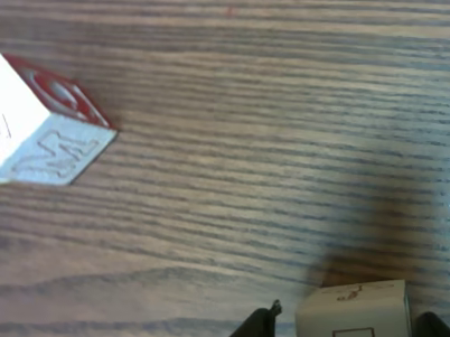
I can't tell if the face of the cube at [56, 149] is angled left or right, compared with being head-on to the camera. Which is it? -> Right.
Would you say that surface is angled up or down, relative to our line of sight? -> Down.
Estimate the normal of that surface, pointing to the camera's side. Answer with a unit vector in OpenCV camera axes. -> (0.61, 0.68, -0.40)
